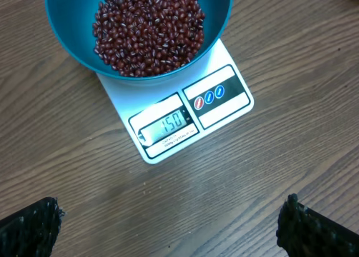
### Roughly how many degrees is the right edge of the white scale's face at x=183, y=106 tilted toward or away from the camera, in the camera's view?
away by 6°

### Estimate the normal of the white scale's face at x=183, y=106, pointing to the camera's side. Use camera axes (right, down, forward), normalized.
[0.08, -0.02, -1.00]

